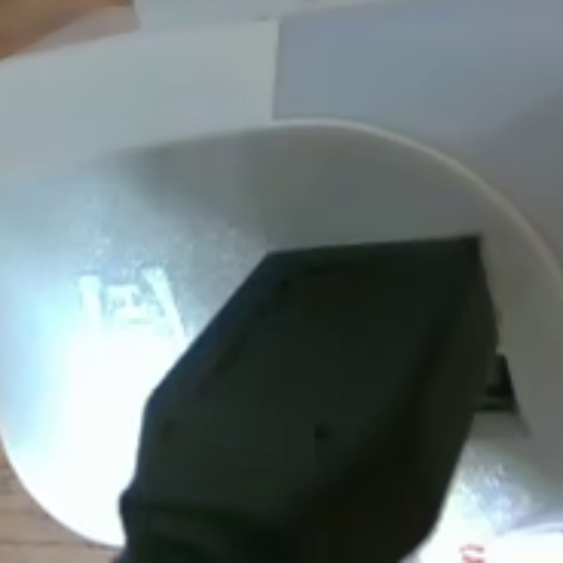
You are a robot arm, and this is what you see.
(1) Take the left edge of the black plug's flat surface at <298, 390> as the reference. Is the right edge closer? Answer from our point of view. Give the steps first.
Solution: Normal (right, down, forward): (-0.16, -0.90, -0.40)
Result: yes
